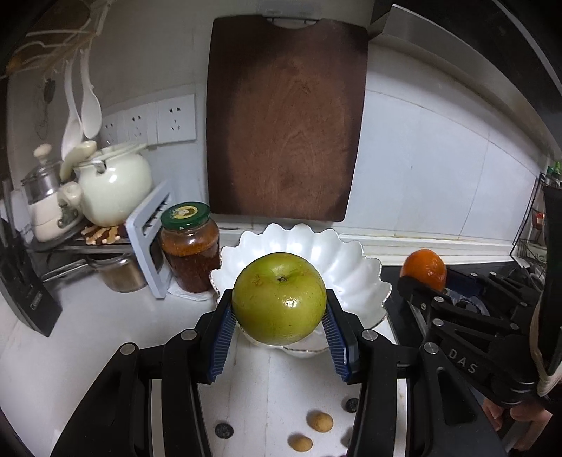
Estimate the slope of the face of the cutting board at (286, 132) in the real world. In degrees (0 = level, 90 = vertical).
89 degrees
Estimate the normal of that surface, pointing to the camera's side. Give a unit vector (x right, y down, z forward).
x=-0.01, y=0.50, z=-0.87
